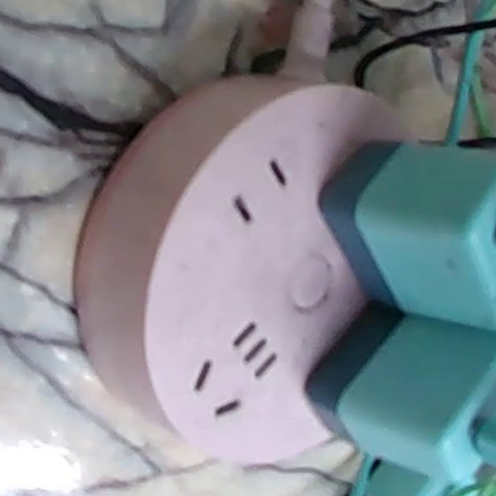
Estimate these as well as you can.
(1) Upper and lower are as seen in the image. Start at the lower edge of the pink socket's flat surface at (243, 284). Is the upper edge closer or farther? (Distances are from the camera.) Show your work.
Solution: Normal (right, down, forward): [0.61, 0.24, -0.75]
Result: closer
